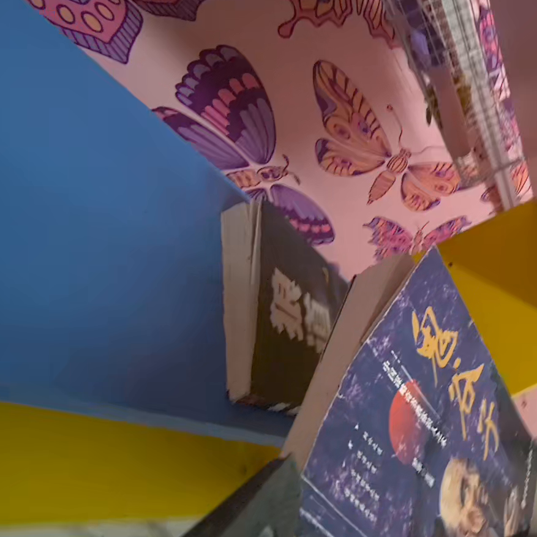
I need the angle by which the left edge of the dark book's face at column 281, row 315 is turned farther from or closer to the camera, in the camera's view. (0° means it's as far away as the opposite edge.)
Closer to the camera by 62°
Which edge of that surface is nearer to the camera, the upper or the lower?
The lower edge
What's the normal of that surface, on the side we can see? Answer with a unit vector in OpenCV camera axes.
(0.85, -0.25, -0.46)
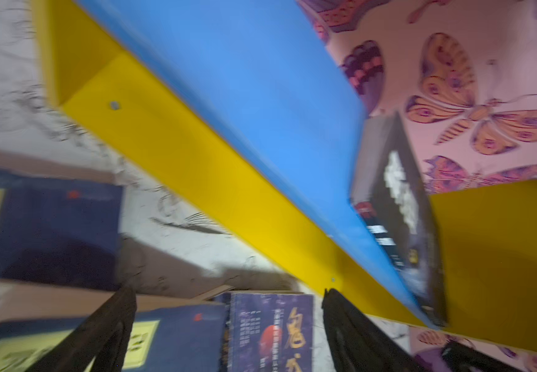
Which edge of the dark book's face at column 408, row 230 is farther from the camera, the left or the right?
The right edge
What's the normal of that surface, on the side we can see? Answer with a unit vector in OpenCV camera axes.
(0.71, -0.14, -0.69)
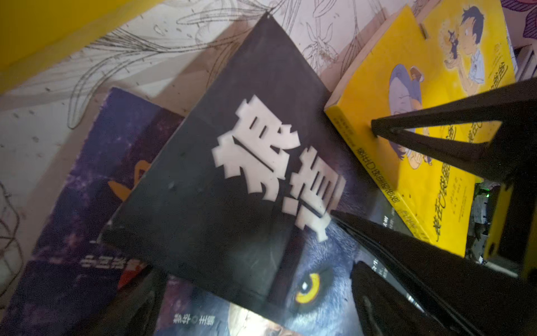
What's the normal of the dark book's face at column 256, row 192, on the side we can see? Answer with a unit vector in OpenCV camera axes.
(0.52, -0.08, -0.85)
